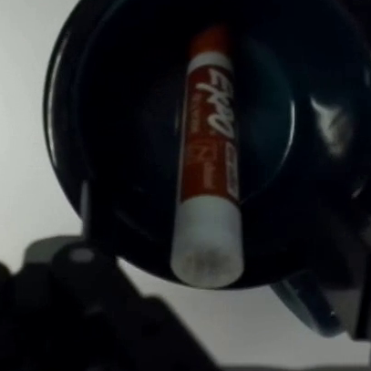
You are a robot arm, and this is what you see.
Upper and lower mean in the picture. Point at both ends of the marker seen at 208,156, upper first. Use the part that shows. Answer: 208,26 and 207,288
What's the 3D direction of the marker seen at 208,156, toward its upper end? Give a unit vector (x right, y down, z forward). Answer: [0.03, -0.70, 0.71]
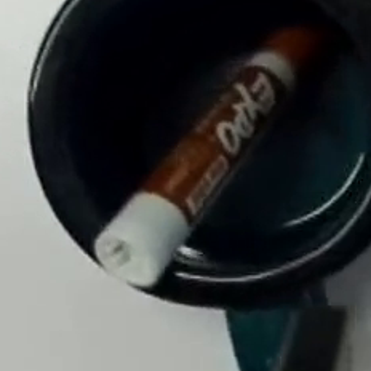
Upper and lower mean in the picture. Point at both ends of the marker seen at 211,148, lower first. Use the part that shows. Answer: 115,276 and 305,23
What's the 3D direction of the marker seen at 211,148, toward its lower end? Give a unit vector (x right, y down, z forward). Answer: [-0.45, 0.61, -0.66]
